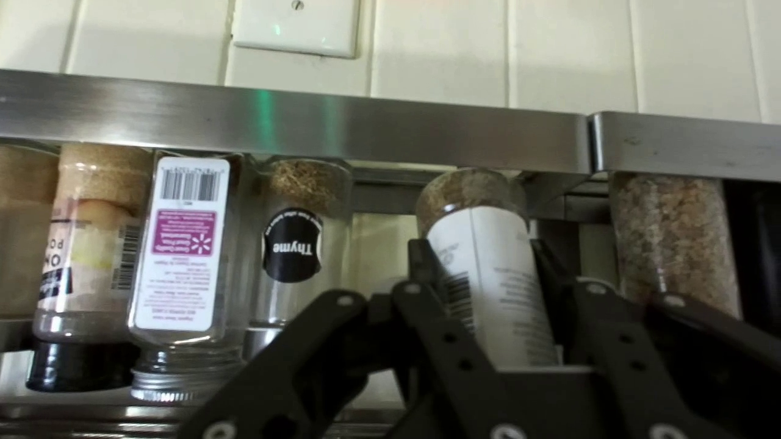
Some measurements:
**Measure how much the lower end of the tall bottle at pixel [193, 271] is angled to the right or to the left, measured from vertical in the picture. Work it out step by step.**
Ends: lower [184, 400]; upper [202, 149]
Result: 4 deg to the left

